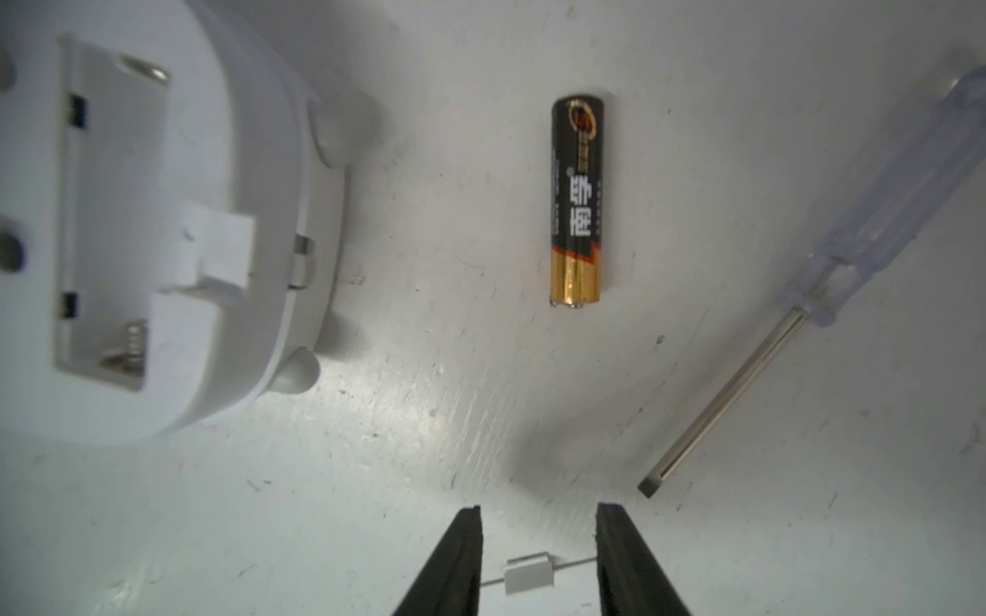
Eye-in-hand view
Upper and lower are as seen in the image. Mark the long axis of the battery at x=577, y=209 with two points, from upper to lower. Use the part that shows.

x=577, y=94 and x=576, y=307

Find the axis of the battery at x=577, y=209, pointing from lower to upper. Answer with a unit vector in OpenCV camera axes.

[-0.03, -0.99, -0.10]

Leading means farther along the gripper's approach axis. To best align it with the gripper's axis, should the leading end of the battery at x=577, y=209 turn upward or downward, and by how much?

Turn it 72 degrees down

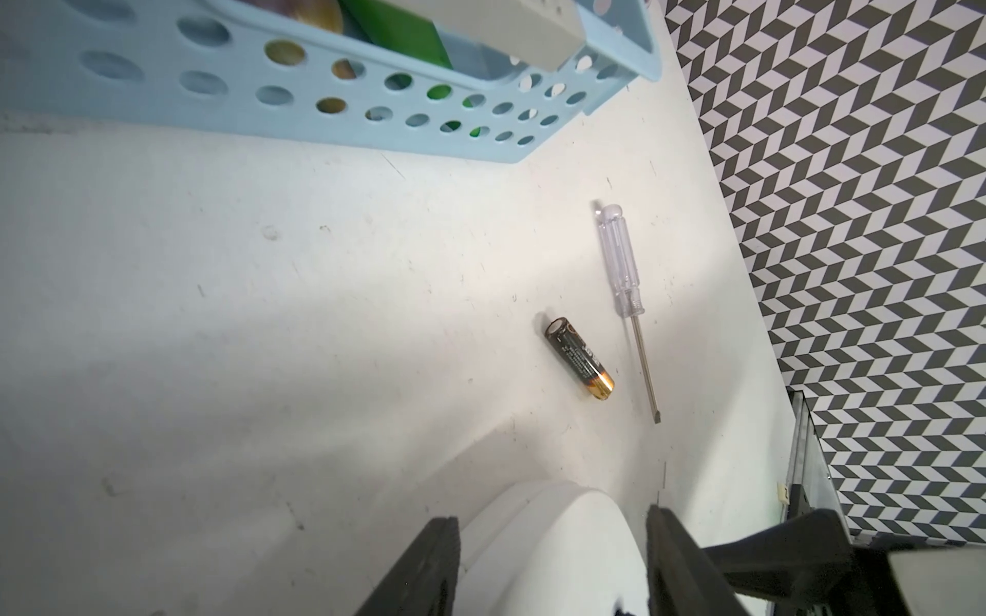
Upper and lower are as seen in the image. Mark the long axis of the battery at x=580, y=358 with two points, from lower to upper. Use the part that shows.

x=609, y=396 and x=552, y=321

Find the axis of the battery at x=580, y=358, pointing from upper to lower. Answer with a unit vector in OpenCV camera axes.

[0.64, 0.74, 0.21]

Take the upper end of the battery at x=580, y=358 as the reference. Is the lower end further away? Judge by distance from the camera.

Yes

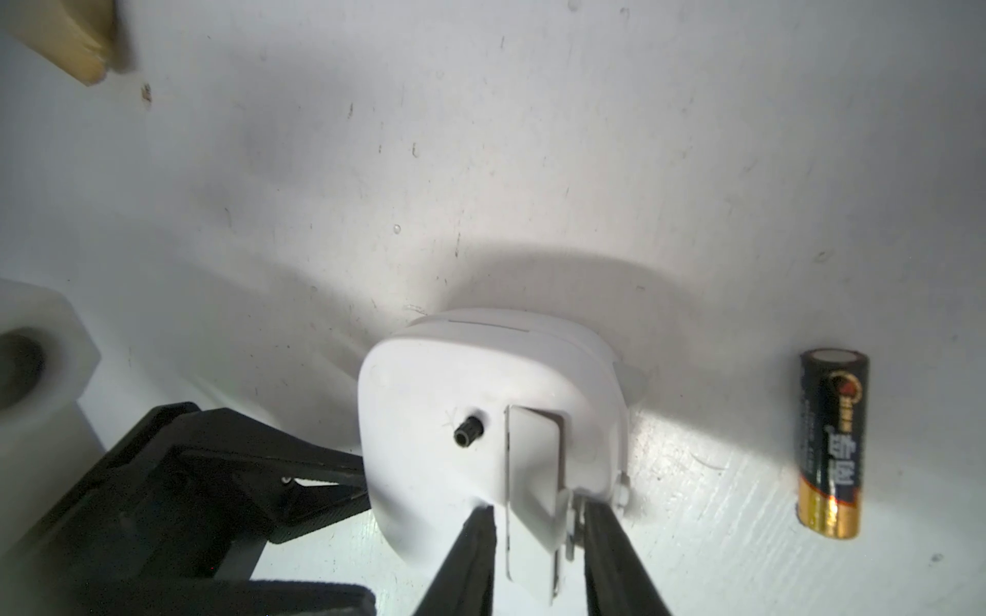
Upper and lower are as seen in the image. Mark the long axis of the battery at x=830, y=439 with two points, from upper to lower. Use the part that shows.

x=829, y=348 and x=831, y=537

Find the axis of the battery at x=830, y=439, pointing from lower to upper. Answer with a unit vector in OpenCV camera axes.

[-0.14, -0.99, -0.08]

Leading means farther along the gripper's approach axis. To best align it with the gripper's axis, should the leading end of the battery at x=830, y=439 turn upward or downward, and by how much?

Turn it 71 degrees down

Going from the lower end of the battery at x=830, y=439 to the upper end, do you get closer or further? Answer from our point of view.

Closer

